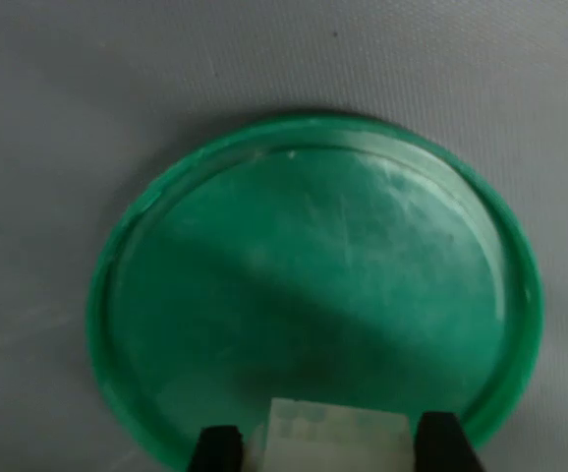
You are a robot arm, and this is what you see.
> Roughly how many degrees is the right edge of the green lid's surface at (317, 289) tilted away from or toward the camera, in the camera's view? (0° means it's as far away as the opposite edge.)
3° away
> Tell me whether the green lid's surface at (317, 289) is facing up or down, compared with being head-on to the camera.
down
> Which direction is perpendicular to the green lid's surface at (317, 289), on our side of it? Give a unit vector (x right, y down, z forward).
[-0.01, 0.37, -0.93]
